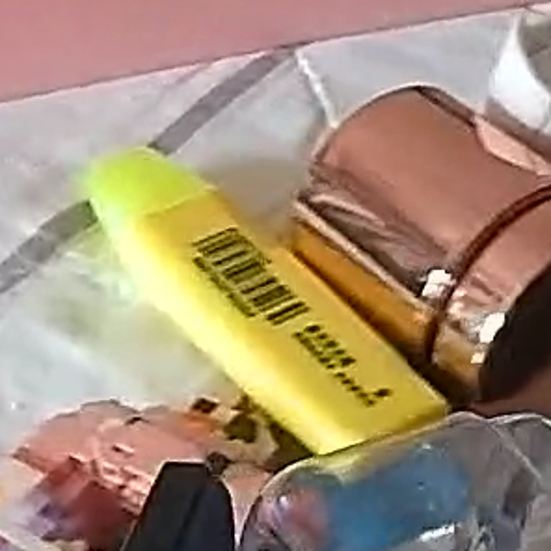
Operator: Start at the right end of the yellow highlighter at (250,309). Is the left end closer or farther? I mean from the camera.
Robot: farther
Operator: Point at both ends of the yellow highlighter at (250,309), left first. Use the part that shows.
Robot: (98,157) and (405,458)
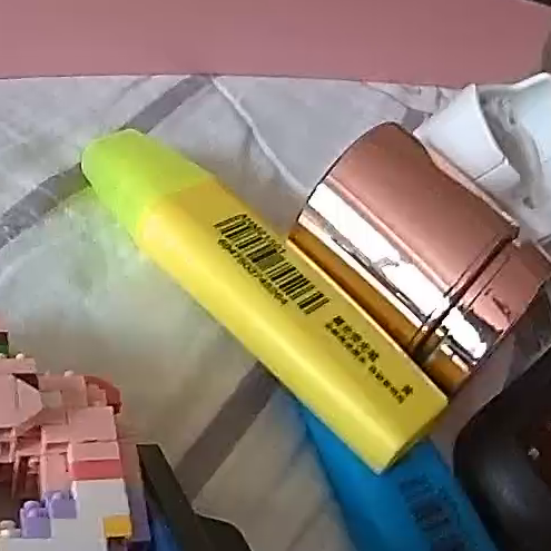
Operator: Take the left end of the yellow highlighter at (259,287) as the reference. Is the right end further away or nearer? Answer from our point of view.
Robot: nearer
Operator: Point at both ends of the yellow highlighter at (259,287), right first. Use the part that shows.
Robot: (416,443) and (90,141)
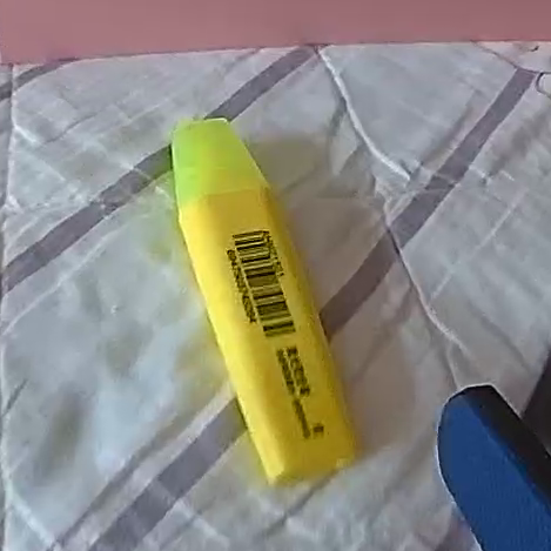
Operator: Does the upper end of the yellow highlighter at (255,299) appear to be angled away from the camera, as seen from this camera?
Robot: yes
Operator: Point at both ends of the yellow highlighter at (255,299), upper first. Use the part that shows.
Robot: (192,119) and (315,478)
